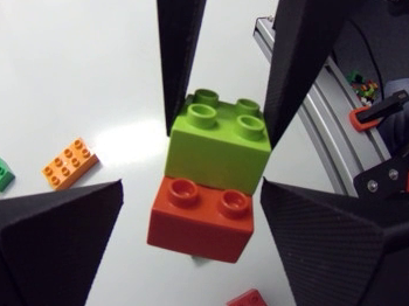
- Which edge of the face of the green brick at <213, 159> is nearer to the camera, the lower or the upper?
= The upper edge
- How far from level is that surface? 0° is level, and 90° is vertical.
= 58 degrees
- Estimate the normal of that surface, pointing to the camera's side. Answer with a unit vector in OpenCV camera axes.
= [-0.09, 0.53, -0.84]
